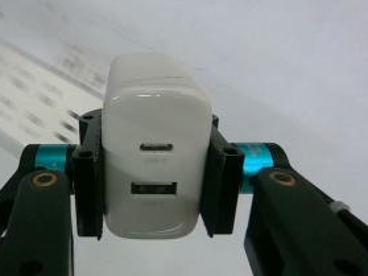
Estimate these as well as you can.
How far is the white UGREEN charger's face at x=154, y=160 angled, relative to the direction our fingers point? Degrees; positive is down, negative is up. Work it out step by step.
Normal (right, down, forward): (0.21, 0.41, -0.89)
Fingers: (-0.22, -0.37, 0.90)
Result: 2

